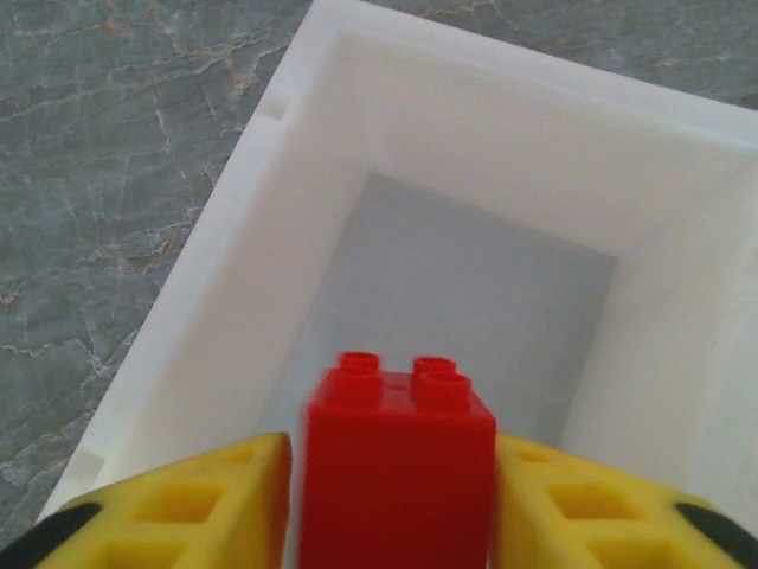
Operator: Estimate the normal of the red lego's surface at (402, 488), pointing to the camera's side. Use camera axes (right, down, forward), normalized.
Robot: (0.04, 0.06, -1.00)
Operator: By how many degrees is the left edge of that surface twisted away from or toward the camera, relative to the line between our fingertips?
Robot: 3° toward the camera
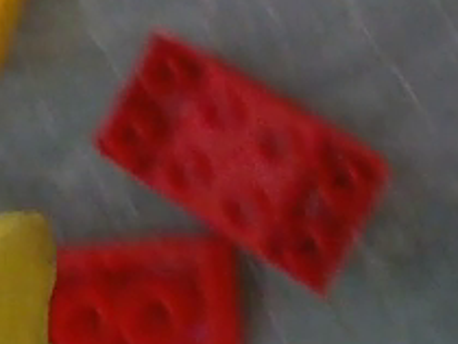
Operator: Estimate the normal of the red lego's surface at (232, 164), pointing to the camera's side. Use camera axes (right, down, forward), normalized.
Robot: (-0.32, 0.04, -0.95)
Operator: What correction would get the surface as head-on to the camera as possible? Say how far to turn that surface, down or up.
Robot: turn it 2° up
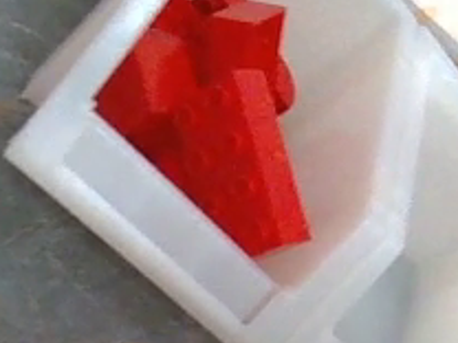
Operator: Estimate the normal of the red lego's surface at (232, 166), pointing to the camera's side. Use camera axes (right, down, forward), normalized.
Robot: (-0.50, 0.01, -0.86)
